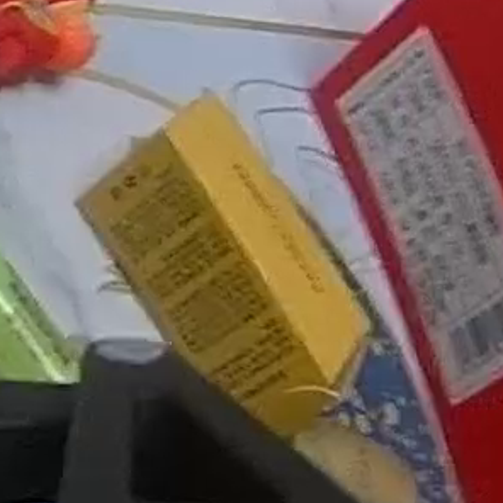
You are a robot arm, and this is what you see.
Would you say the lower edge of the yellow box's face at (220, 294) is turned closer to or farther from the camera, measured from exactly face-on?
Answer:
Farther from the camera
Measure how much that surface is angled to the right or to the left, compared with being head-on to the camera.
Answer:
24 degrees to the left
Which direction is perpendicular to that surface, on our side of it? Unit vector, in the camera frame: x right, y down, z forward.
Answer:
(-0.35, 0.38, -0.86)
